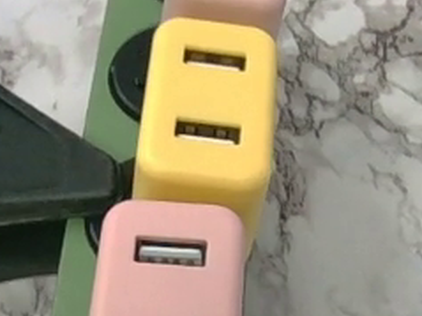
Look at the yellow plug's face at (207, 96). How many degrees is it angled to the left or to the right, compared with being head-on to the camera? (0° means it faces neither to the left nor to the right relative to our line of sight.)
5 degrees to the right
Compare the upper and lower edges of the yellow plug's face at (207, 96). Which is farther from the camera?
the upper edge
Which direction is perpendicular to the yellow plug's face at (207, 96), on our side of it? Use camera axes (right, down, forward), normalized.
(0.08, -0.53, -0.84)
